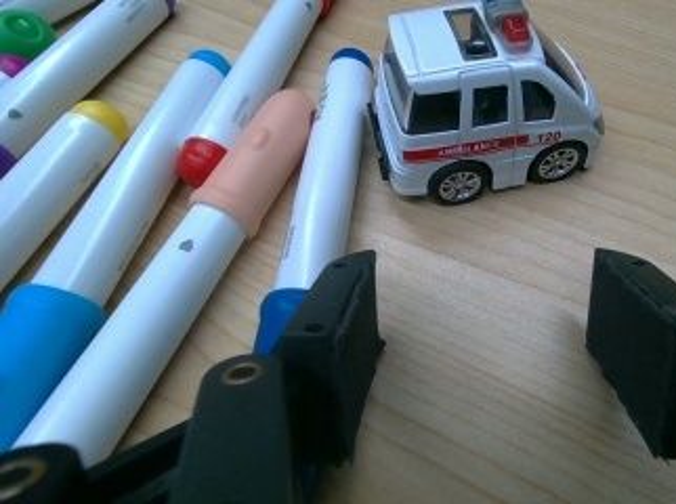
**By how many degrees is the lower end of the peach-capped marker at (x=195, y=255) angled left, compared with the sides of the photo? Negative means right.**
35

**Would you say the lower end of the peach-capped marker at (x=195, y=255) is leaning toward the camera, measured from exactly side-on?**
Yep

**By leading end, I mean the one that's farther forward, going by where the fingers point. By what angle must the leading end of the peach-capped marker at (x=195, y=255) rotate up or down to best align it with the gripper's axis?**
Turn it down by 40°

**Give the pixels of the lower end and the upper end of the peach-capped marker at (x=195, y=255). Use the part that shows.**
(x=54, y=456) and (x=307, y=96)

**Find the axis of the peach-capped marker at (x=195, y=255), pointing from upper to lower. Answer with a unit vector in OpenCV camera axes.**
(-0.40, 0.81, -0.42)

